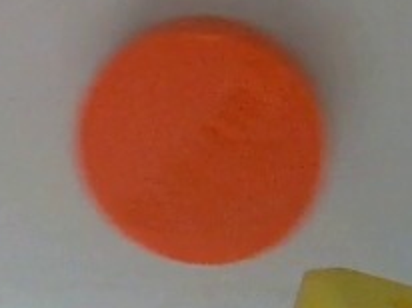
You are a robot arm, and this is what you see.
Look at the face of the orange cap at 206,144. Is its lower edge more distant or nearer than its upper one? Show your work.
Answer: Normal (right, down, forward): [-0.09, 0.28, -0.96]
Result: More distant.
